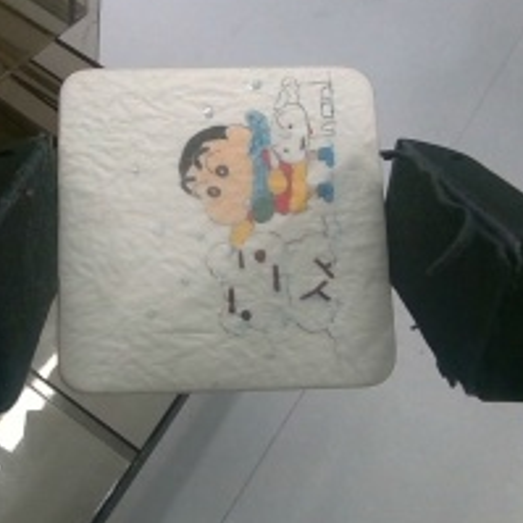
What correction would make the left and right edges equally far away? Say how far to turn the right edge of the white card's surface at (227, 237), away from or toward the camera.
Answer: Turn it 5 degrees toward the camera
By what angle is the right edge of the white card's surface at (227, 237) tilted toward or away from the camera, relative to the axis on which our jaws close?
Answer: 1 degree away from the camera
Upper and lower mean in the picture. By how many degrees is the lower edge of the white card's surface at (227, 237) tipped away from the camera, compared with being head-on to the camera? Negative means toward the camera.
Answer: -11
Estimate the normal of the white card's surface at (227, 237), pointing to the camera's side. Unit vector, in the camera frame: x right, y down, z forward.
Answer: (0.14, -0.14, -0.98)
